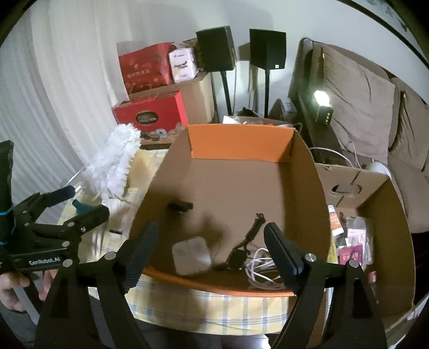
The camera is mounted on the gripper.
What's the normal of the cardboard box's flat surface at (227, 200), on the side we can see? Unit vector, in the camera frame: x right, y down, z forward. x=-0.10, y=-0.67, z=-0.74
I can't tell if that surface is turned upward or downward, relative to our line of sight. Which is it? up
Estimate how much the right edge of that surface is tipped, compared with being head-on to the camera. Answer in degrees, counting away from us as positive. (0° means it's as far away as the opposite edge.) -3
